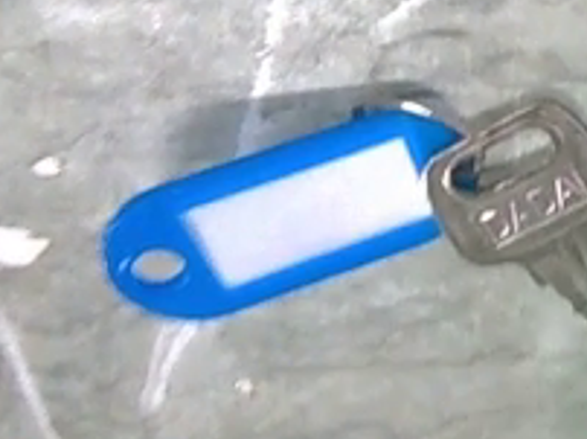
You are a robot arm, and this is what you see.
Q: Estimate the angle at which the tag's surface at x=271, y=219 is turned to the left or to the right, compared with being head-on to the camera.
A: 2° left
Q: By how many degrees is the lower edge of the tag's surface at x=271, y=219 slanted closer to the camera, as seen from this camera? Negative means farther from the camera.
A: -30
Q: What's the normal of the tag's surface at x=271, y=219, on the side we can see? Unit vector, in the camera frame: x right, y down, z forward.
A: (-0.01, 0.50, -0.87)
